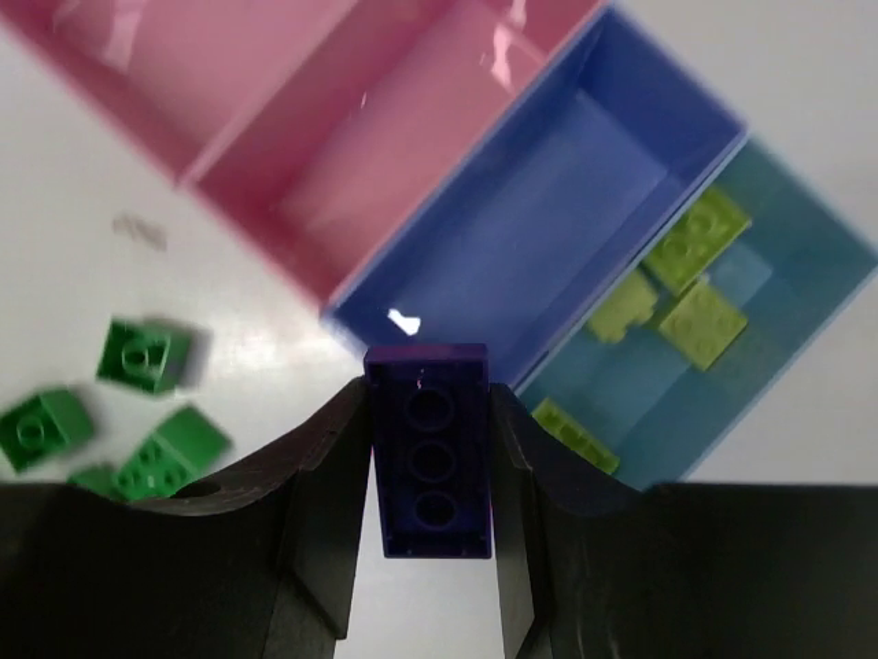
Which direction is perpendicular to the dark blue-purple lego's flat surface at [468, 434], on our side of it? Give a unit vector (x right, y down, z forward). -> x=-0.07, y=0.23, z=-0.97
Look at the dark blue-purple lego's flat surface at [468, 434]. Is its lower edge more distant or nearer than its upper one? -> More distant
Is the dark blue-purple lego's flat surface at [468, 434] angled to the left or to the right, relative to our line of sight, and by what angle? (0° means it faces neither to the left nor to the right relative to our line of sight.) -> Left by 1°
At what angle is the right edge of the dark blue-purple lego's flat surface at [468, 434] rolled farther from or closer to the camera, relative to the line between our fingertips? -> Closer by 3°
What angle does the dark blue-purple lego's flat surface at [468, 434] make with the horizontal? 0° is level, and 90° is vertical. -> 11°
